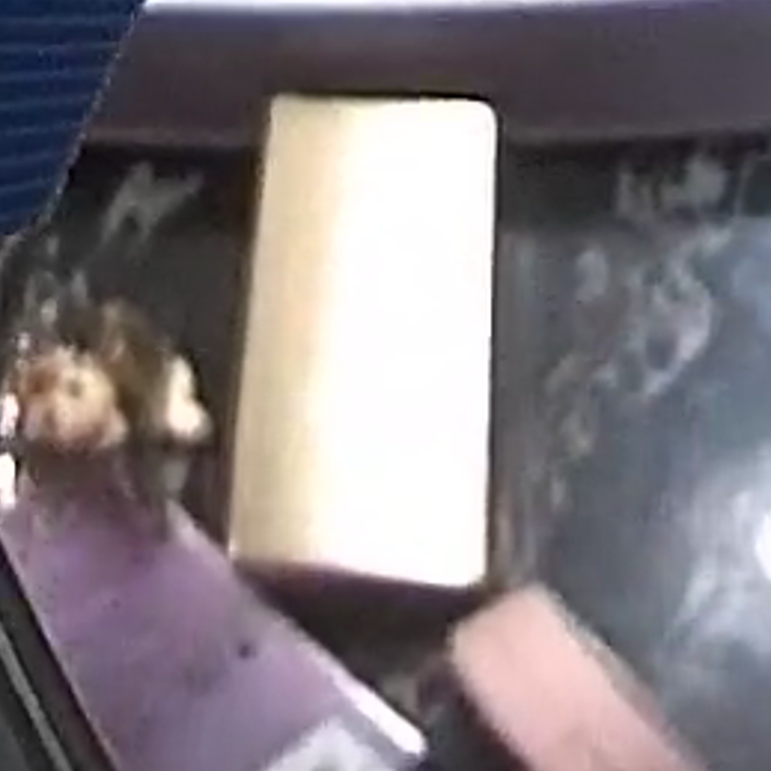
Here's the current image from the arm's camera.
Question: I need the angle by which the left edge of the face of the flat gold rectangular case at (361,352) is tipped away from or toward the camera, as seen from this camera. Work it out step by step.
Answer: Normal (right, down, forward): [-0.16, -0.30, -0.94]
Result: Away by 10 degrees

